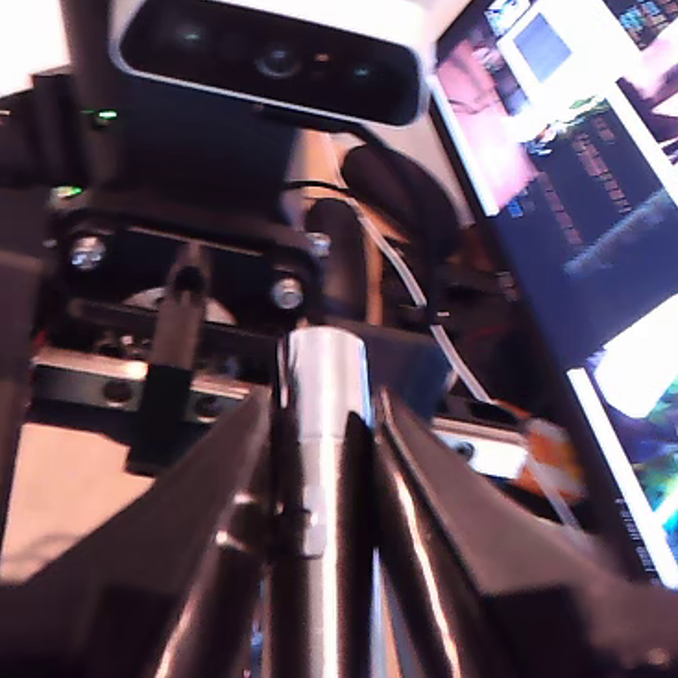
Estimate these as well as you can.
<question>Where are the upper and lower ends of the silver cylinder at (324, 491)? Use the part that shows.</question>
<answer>(319, 327) and (331, 677)</answer>
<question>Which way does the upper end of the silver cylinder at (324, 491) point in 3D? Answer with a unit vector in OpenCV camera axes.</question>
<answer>[-0.04, -0.87, 0.49]</answer>
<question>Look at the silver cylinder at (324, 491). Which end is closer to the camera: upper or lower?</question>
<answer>the lower end</answer>
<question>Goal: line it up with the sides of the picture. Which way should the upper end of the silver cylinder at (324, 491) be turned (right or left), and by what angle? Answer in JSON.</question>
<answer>{"turn": "right", "degrees": 2}</answer>
